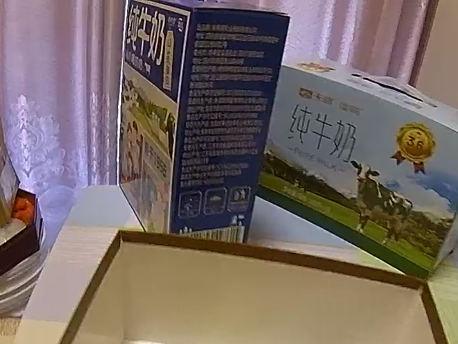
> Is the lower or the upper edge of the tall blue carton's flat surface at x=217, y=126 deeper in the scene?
the lower edge
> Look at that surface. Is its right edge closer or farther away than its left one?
farther away
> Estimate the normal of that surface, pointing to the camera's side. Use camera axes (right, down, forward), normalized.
[0.40, 0.43, -0.81]
